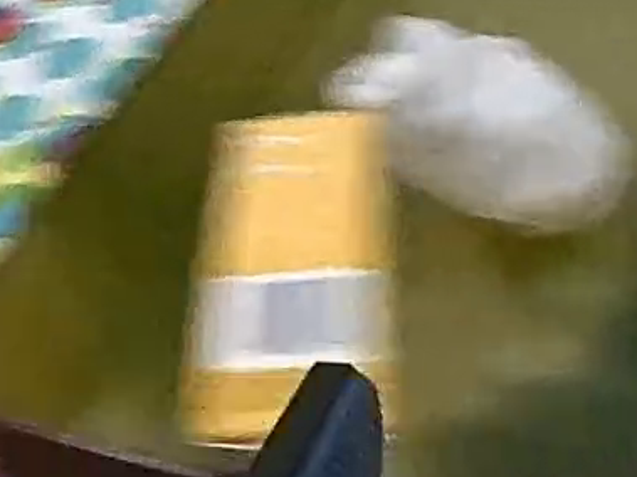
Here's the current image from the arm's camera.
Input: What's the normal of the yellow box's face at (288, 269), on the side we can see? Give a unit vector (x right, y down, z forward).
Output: x=-0.18, y=-0.72, z=-0.67
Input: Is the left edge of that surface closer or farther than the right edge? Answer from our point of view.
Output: farther
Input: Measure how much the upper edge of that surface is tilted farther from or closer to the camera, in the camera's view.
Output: 46° farther
